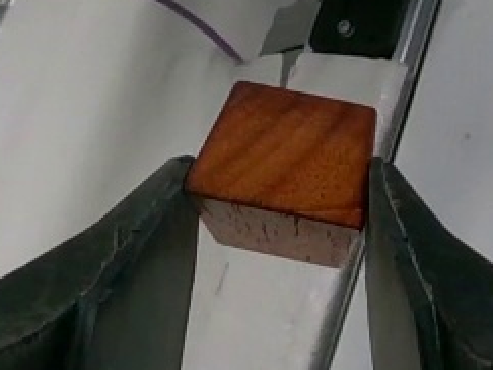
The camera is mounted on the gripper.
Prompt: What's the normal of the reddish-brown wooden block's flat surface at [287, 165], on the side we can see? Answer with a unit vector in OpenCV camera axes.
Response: x=0.06, y=-0.81, z=-0.58

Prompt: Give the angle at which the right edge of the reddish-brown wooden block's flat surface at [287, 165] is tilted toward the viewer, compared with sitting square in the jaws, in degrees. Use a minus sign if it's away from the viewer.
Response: -6

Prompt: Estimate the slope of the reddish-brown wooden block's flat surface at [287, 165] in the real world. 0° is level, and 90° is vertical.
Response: 47 degrees

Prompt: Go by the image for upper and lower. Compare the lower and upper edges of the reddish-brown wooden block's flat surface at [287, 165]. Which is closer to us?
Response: lower

